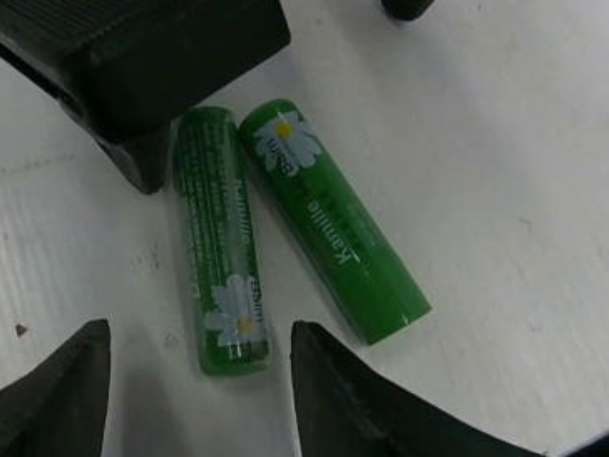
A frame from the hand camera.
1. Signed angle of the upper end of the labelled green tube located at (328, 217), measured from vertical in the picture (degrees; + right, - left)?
-32
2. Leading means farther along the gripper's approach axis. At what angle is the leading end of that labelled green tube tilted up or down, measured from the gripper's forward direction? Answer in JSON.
{"direction": "up", "degrees": 27}
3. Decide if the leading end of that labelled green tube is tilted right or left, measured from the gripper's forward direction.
Left
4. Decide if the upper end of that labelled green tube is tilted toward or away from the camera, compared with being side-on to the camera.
Away
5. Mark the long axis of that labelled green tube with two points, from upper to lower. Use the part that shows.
(260, 108) and (397, 330)
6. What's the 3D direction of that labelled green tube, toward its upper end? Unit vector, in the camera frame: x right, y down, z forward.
x=-0.51, y=-0.85, z=0.16
